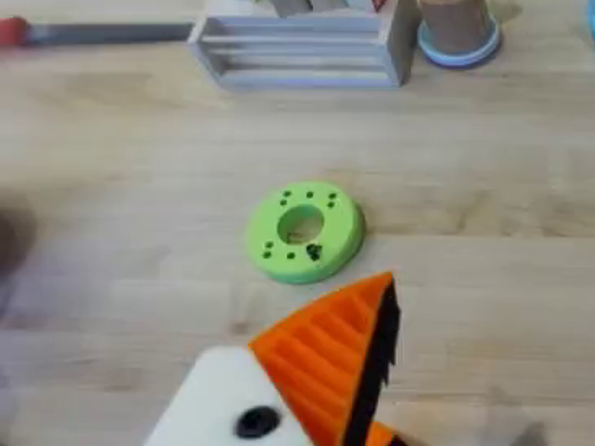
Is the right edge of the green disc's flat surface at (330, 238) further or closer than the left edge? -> closer
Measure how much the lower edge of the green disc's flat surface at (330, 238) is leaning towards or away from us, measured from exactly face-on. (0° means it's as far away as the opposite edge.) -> 31° towards
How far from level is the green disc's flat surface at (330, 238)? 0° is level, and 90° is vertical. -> 1°
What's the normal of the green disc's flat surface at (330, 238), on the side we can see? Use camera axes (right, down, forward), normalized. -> (-0.36, -0.50, -0.78)
